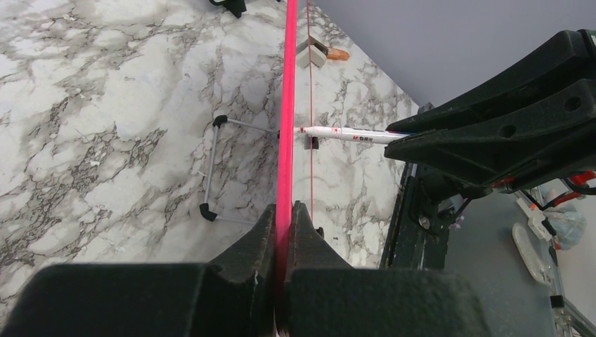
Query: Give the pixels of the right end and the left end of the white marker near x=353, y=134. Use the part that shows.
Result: x=409, y=139 and x=300, y=130
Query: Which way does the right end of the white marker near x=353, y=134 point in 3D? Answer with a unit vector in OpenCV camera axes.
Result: (1.00, 0.09, -0.02)
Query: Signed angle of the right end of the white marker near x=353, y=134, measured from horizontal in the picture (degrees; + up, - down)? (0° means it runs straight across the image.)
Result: -5
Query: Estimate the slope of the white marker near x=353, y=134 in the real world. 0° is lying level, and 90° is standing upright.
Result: 30°.
